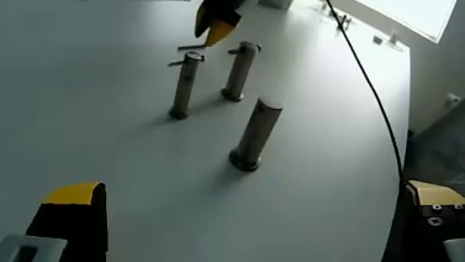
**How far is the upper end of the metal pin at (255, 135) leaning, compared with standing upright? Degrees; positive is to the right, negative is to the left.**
-1

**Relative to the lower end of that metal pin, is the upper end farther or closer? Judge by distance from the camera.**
Closer.

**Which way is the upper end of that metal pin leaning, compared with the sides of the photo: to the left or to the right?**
Right.

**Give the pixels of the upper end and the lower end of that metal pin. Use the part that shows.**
(270, 102) and (240, 169)

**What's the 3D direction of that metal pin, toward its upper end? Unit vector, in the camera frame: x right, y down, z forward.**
x=0.28, y=-0.72, z=-0.63

